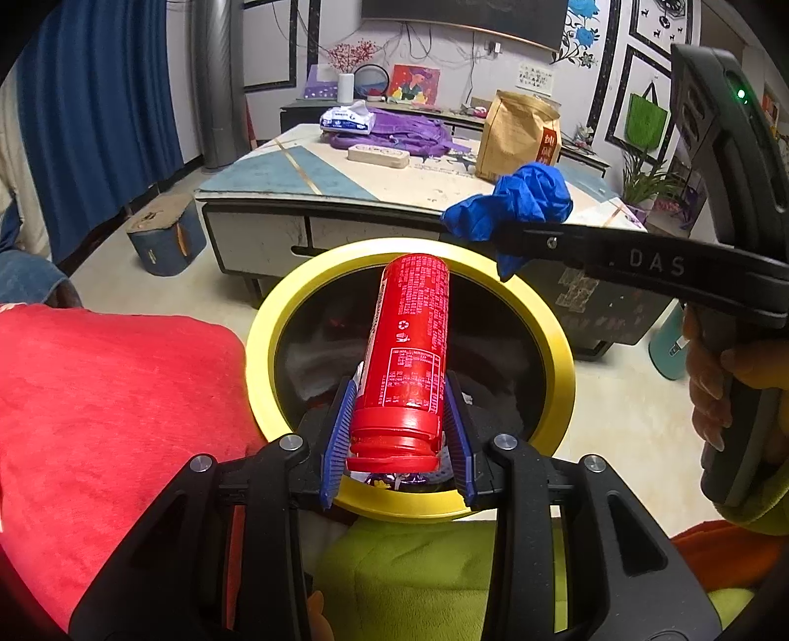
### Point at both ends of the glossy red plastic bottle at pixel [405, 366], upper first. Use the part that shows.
[419, 253] and [389, 478]

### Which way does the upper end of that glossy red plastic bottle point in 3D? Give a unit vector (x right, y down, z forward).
[0.14, -0.87, 0.48]

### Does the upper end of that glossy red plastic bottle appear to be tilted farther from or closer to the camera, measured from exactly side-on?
farther from the camera

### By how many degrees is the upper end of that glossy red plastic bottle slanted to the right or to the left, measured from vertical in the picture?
to the right by 8°

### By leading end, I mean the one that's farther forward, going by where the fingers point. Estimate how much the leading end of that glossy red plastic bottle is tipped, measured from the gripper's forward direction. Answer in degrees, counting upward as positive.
44

